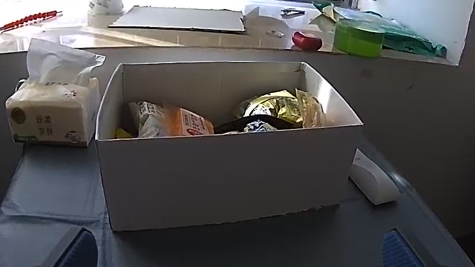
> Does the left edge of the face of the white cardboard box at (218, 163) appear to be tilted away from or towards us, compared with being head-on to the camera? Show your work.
Normal (right, down, forward): [0.25, 0.51, -0.82]
Result: towards us
